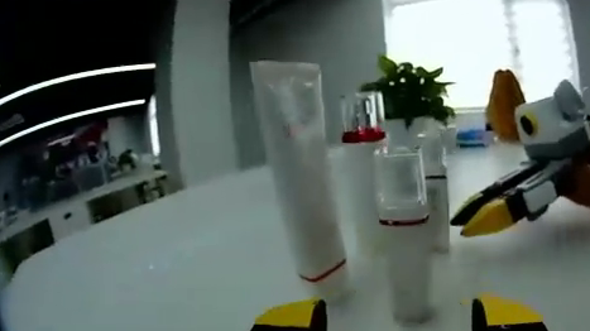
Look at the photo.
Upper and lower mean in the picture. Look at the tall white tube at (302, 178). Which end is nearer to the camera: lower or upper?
upper

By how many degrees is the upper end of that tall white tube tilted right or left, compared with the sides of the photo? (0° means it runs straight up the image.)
10° left

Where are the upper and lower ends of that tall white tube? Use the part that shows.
(286, 56) and (331, 298)

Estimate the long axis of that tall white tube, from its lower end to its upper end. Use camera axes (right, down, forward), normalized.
x=-0.18, y=-0.98, z=-0.13

